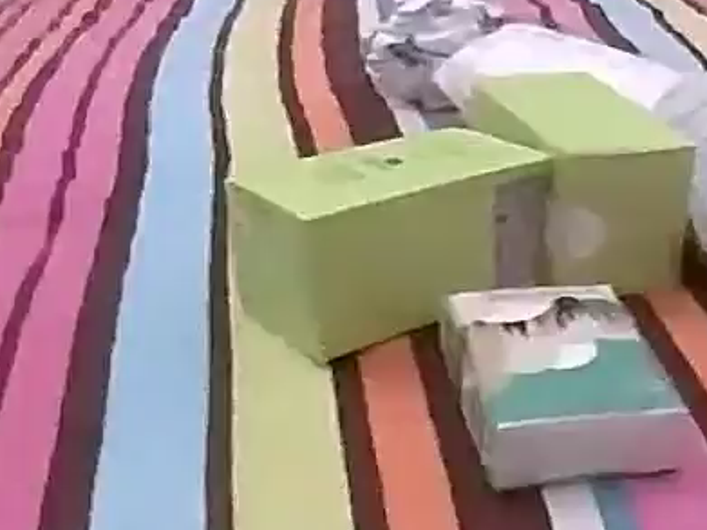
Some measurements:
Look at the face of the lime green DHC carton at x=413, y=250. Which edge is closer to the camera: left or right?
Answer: The left edge.
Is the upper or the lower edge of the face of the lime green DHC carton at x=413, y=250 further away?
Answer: The lower edge.
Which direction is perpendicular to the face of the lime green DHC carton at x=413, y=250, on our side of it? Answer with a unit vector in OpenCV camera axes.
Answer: (0.45, 0.26, -0.85)
